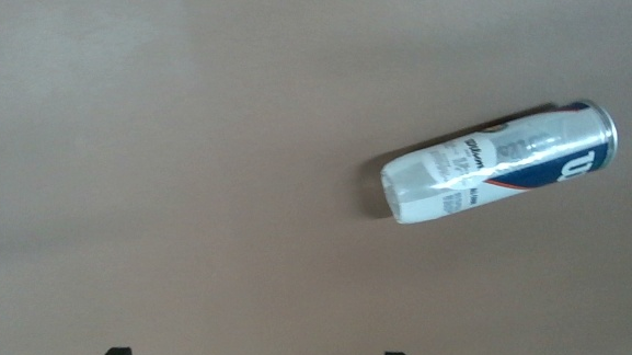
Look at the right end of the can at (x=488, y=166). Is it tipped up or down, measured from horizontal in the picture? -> up
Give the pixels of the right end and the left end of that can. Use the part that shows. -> (x=615, y=127) and (x=386, y=197)
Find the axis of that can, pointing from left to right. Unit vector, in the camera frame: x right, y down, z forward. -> x=0.95, y=-0.30, z=0.03
